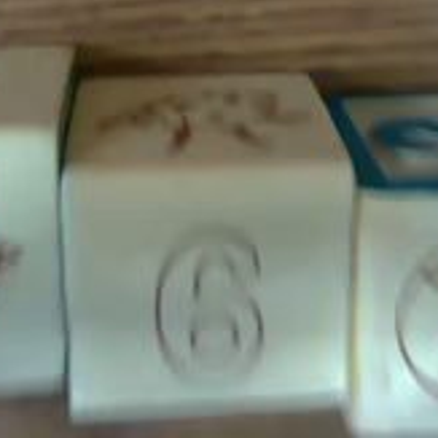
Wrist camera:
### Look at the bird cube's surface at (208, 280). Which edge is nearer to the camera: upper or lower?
Upper.

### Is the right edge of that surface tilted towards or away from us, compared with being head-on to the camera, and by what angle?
4 deg away.

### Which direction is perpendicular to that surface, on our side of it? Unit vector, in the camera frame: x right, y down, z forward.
(0.06, 0.46, -0.89)

